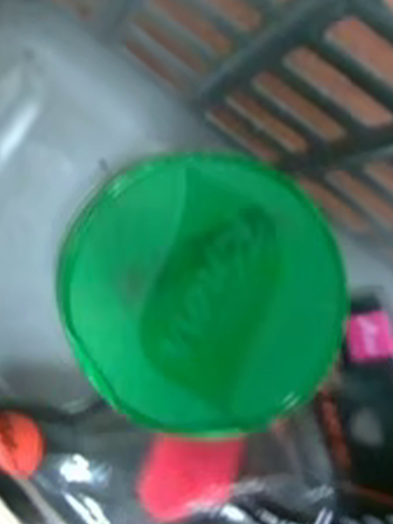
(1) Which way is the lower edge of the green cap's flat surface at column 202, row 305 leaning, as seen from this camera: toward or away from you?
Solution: away from me
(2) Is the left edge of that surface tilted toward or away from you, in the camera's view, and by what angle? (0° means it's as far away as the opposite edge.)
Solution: 8° toward me
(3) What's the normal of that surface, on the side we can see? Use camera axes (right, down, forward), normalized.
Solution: x=0.13, y=0.11, z=-0.99
